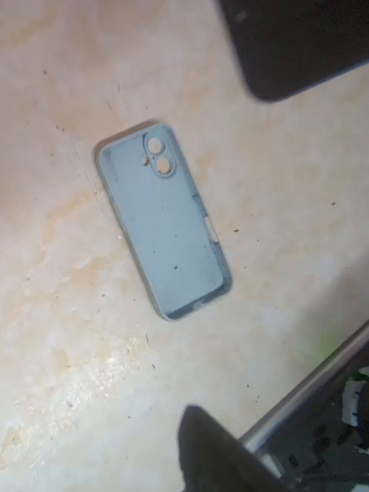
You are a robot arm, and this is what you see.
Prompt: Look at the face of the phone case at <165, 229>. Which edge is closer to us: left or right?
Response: Left.

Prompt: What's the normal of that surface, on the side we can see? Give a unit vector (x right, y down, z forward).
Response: (0.54, -0.08, -0.83)

